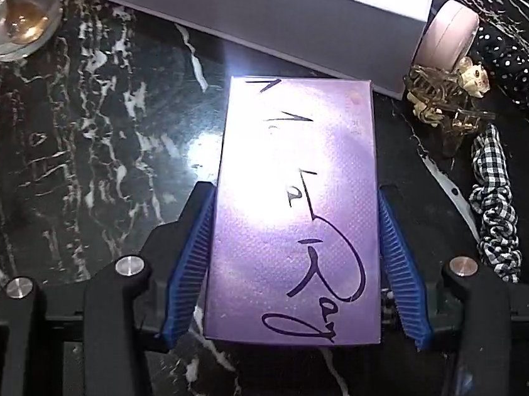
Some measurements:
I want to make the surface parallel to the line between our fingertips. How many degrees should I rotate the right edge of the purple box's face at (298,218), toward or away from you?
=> 0°
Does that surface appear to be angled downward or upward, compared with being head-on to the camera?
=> Up
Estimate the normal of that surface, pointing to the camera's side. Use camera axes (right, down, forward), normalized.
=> x=-0.04, y=-0.28, z=-0.96
